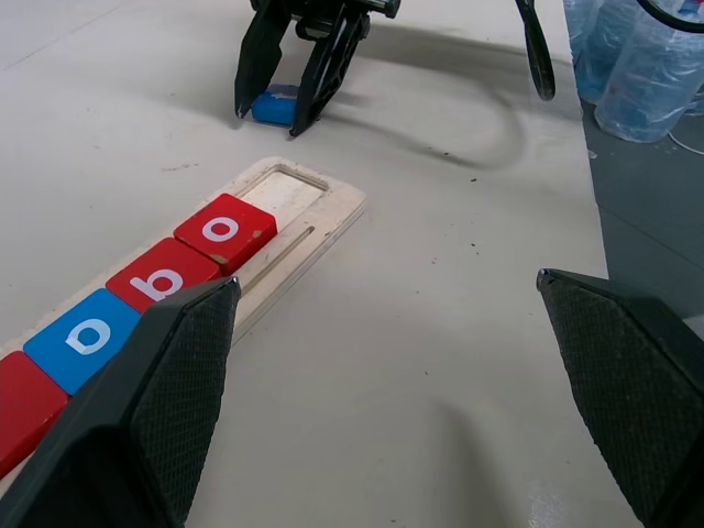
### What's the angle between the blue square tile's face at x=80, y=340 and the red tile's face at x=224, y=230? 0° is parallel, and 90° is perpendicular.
2°

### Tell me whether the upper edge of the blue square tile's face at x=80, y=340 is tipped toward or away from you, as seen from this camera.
Away

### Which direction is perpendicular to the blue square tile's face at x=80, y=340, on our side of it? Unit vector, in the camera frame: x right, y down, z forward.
x=0.00, y=-0.68, z=-0.73

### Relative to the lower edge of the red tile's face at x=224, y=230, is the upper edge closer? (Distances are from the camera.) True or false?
False

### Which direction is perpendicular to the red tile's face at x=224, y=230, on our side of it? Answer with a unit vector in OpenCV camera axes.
x=0.04, y=-0.67, z=-0.74

